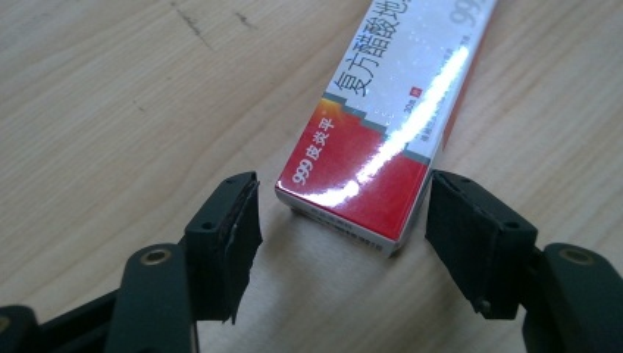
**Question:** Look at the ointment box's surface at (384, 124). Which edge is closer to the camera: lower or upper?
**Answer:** lower

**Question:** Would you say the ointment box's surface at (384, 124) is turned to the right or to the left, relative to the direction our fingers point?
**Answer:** left

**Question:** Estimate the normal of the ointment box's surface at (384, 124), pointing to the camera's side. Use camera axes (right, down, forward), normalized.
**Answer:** [-0.13, -0.32, -0.94]

